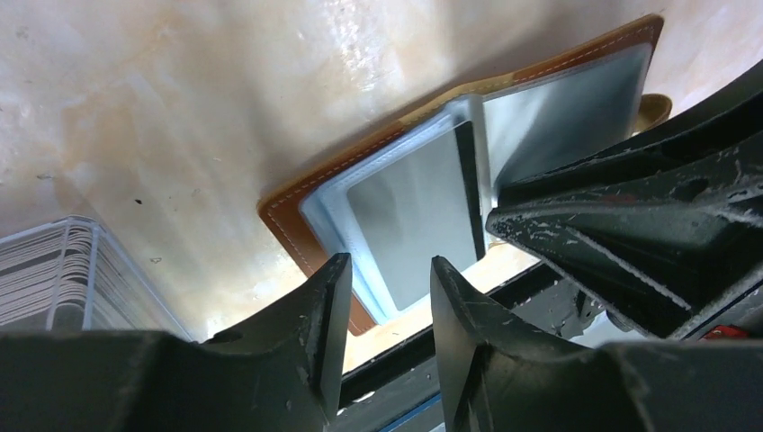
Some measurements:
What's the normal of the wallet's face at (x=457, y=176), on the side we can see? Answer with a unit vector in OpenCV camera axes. [0.39, 0.55, -0.74]
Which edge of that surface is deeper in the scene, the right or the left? Right.
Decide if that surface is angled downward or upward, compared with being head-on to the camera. Down.
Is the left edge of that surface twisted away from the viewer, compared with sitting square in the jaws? No.
